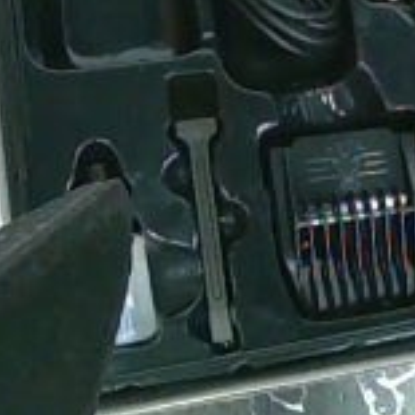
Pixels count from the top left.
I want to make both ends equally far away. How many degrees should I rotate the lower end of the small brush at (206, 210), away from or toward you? Turn it 3 degrees away from me
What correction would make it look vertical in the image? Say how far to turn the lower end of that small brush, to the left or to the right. Turn it 7 degrees to the left
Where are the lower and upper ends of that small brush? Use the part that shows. (224, 350) and (188, 74)
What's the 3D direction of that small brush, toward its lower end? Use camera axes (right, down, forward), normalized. x=0.14, y=0.99, z=-0.06
